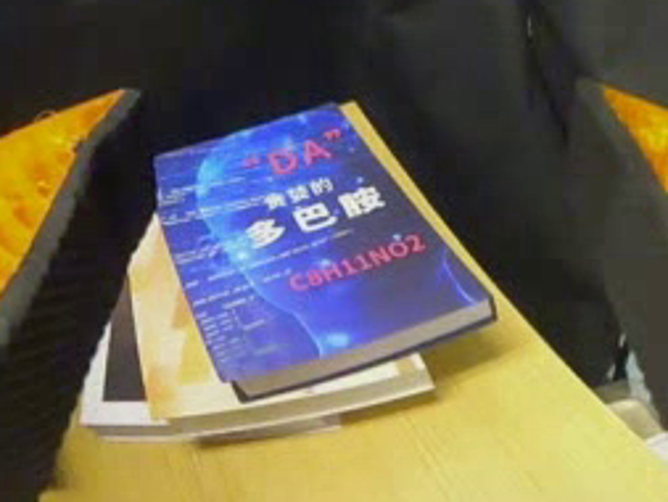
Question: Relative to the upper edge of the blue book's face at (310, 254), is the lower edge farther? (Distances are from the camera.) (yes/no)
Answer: No

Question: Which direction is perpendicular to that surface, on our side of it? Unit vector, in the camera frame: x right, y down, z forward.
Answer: x=-0.28, y=-0.59, z=-0.76

